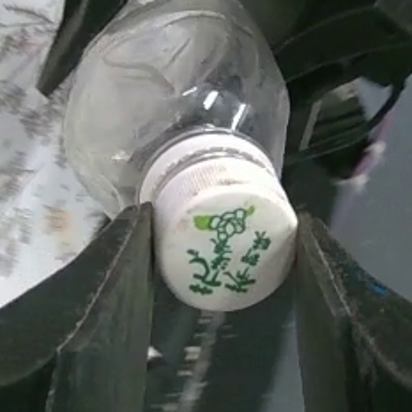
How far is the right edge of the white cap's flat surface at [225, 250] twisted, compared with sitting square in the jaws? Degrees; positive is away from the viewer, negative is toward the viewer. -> 13
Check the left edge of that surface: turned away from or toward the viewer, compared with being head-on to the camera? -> toward
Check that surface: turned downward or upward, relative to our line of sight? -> down
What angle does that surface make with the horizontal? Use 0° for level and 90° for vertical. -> 48°
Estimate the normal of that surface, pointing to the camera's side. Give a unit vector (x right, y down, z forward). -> x=0.19, y=0.44, z=-0.88
